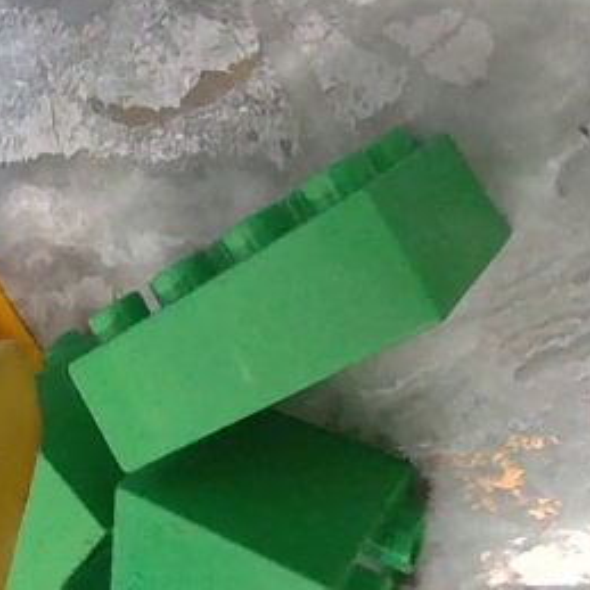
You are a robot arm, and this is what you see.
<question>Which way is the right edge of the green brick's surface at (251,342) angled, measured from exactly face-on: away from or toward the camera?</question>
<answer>Toward.</answer>
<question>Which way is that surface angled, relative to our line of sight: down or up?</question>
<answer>Down.</answer>
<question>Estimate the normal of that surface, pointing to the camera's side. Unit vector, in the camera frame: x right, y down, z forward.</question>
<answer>x=-0.49, y=0.35, z=-0.80</answer>
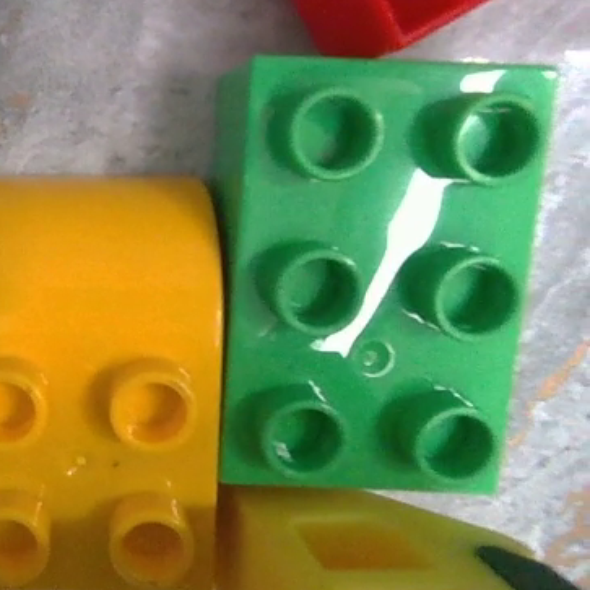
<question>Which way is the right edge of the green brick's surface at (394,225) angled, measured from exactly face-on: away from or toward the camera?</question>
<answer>Away.</answer>
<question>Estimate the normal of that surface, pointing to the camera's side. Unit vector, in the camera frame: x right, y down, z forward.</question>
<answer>x=0.26, y=0.21, z=-0.94</answer>
